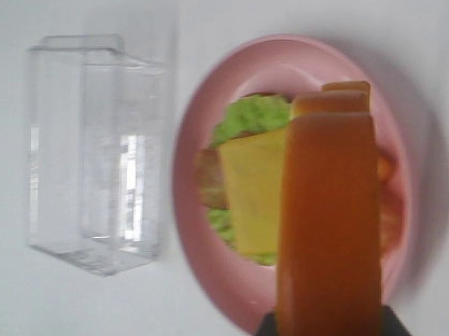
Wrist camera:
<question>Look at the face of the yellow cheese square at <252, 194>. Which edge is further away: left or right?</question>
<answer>Left</answer>
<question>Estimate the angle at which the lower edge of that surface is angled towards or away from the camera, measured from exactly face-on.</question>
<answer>Away by 6°</answer>
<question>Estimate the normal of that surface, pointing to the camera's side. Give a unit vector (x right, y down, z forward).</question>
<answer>(-0.71, 0.04, -0.70)</answer>
